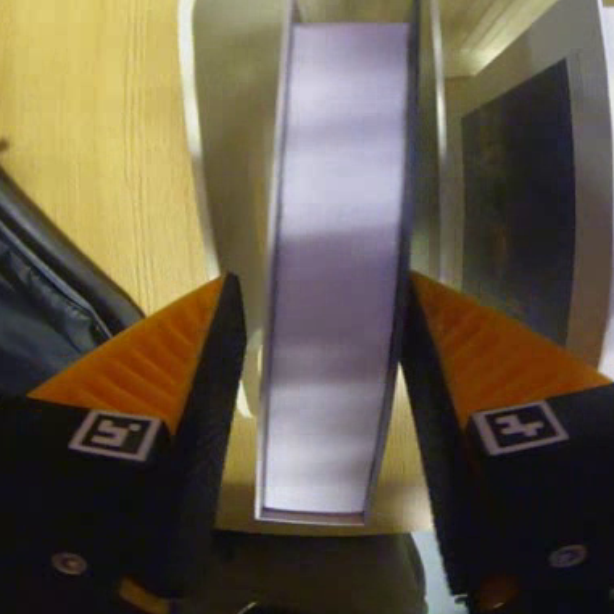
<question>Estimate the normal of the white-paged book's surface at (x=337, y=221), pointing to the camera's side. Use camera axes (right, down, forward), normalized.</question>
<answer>[-0.09, 0.20, -0.97]</answer>
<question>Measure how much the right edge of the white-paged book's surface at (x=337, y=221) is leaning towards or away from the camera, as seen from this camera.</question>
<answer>2 degrees towards the camera</answer>
